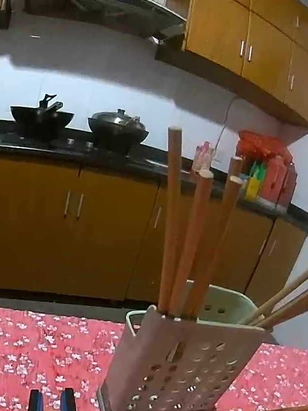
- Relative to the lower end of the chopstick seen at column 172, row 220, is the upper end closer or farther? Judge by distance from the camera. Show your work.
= Ends: upper column 174, row 127; lower column 162, row 314
Axis, lower to upper (right, down, forward): x=0.04, y=-0.91, z=-0.41
Result: closer
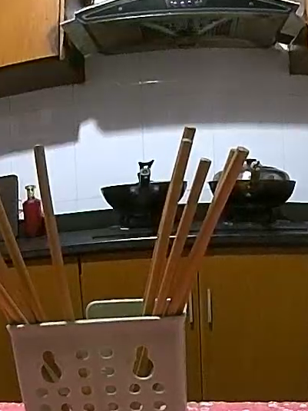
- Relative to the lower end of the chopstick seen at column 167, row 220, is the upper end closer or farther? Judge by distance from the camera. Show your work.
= Ends: upper column 190, row 126; lower column 146, row 314
Axis, lower to upper (right, down, forward): x=0.20, y=-0.96, z=-0.18
Result: closer
